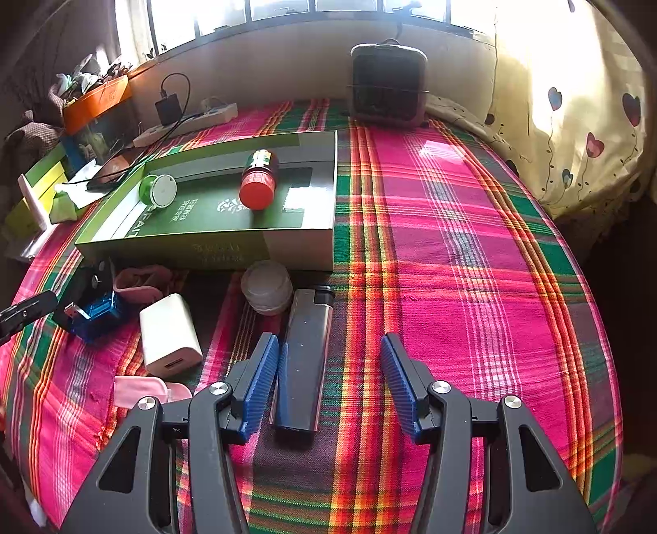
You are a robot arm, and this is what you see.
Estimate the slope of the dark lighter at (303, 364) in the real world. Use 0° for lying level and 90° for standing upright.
2°.
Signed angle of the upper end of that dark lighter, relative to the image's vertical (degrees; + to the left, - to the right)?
-9
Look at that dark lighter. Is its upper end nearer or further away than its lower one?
Further away.
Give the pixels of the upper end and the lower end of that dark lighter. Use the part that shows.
(316, 284) and (292, 444)
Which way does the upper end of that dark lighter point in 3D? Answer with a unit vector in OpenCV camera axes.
(0.10, -0.79, 0.61)
